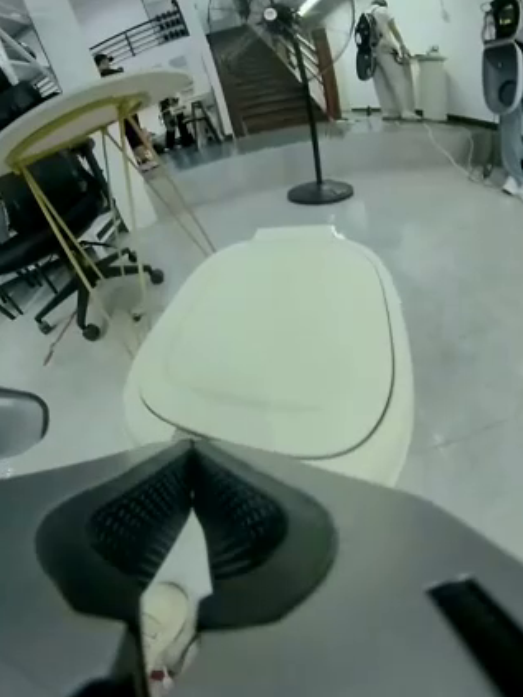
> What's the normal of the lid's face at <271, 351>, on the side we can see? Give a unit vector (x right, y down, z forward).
[-0.10, -0.59, -0.80]
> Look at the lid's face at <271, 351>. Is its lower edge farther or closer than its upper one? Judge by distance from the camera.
closer
